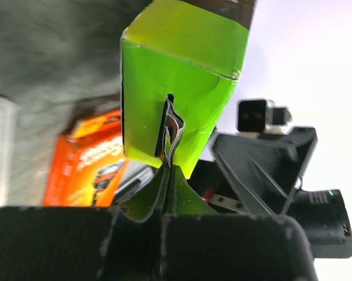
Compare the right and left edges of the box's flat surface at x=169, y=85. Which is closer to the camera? The right edge
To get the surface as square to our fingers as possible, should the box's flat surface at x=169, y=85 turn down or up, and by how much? Turn it down by 8°
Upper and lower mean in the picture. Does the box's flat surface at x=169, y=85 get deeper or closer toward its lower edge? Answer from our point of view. Deeper
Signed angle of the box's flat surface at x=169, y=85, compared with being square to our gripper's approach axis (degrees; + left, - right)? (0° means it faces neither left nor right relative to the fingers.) 10
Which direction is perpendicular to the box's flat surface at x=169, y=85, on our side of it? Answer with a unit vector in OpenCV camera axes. (-0.21, 0.66, -0.72)
